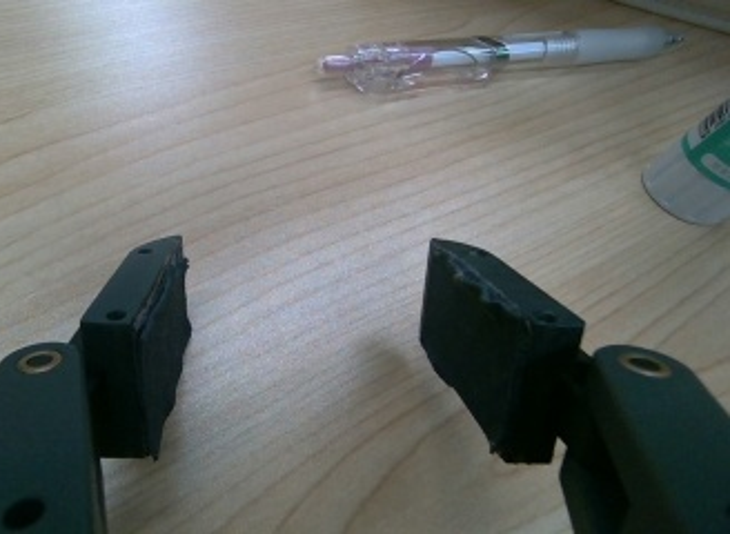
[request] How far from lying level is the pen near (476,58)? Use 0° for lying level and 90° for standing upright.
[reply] 2°
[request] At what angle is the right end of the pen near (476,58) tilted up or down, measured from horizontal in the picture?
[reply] 7° up
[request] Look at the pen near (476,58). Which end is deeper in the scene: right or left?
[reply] right
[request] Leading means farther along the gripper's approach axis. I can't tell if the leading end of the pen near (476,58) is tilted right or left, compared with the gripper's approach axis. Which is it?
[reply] right
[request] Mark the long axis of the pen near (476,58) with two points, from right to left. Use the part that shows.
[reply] (683,32) and (319,77)
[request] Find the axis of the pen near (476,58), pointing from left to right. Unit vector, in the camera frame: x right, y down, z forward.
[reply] [0.89, -0.20, 0.41]
